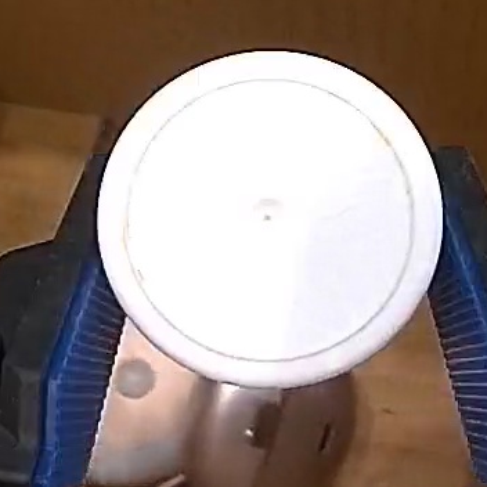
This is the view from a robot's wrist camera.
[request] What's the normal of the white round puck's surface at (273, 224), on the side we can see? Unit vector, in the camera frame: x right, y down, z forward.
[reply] x=-0.13, y=-0.18, z=-0.97
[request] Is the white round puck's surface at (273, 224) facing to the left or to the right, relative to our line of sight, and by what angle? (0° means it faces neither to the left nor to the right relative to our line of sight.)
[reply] left by 6 deg
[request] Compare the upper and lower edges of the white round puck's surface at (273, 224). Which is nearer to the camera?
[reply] lower
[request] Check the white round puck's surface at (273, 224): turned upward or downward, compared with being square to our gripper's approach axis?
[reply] up
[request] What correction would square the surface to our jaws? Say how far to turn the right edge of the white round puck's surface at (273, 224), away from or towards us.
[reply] turn it away from us by 6 deg
